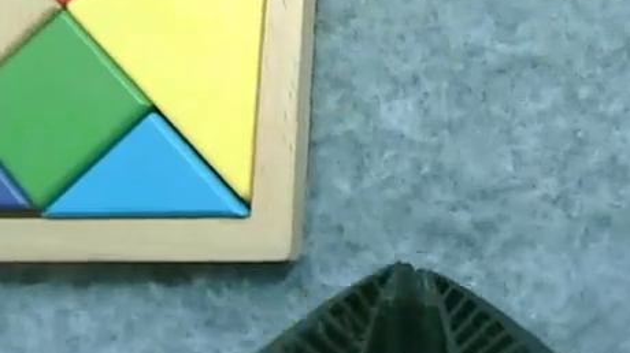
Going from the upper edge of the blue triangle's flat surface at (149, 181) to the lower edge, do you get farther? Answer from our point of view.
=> No.
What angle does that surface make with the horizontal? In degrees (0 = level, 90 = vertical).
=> 1°.
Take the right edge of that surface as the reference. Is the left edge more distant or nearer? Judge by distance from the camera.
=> More distant.
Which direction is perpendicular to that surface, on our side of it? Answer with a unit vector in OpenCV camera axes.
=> [-0.30, -0.16, -0.94]
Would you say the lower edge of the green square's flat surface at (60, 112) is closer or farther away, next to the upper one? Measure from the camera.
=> Closer.
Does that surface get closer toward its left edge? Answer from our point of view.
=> No.
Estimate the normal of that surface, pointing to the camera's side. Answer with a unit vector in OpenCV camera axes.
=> [-0.29, -0.16, -0.94]
